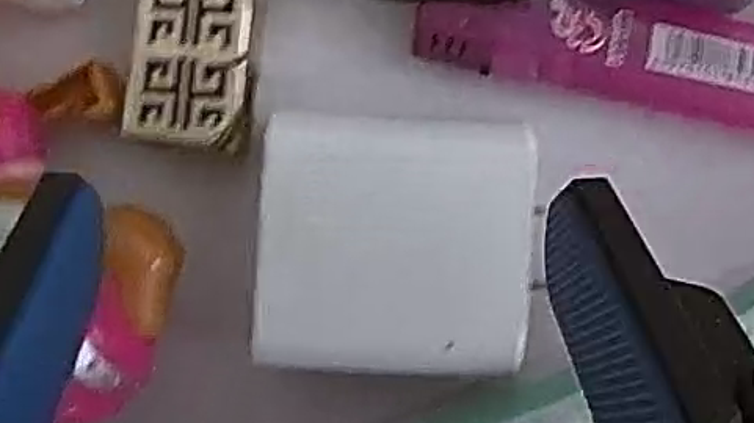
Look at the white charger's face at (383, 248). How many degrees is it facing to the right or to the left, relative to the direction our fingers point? 5° to the left
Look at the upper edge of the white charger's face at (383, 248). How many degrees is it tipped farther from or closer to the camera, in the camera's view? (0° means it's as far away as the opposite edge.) 2° closer to the camera
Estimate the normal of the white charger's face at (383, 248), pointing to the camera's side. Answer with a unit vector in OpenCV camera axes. (-0.01, 0.00, -1.00)
